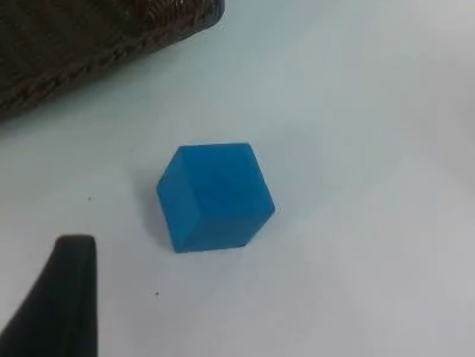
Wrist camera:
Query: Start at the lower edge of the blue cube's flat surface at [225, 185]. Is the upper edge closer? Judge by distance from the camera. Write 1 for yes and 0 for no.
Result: 0
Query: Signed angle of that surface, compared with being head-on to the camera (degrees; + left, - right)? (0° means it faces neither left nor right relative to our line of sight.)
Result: -25
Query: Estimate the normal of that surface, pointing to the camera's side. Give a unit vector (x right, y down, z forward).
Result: (0.37, -0.51, -0.78)
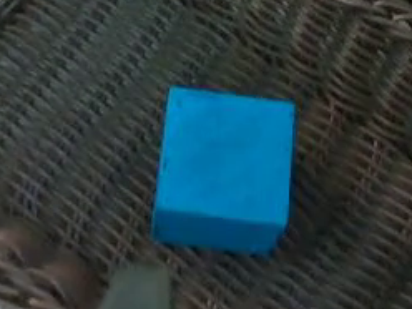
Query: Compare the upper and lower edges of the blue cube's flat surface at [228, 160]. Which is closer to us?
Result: Lower
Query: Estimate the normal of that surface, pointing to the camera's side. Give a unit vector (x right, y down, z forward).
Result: (0.08, -0.31, -0.95)
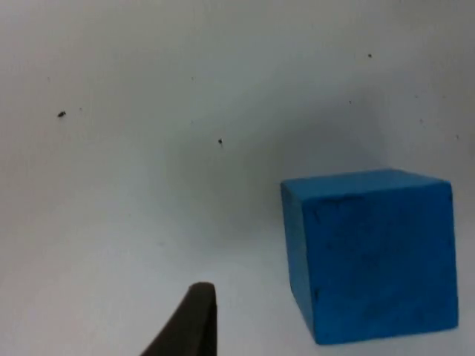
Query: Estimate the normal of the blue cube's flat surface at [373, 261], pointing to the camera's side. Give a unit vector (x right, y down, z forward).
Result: (0.05, 0.06, -1.00)
